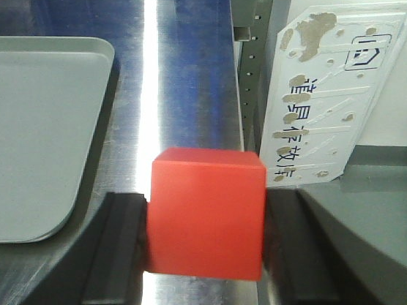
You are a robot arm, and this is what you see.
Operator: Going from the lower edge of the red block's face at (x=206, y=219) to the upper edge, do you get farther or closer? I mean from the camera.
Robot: closer
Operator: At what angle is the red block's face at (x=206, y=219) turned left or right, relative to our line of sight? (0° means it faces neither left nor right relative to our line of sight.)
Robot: left by 3 deg
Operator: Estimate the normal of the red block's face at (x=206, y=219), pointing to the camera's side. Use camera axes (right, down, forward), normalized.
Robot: [-0.05, 0.16, -0.99]
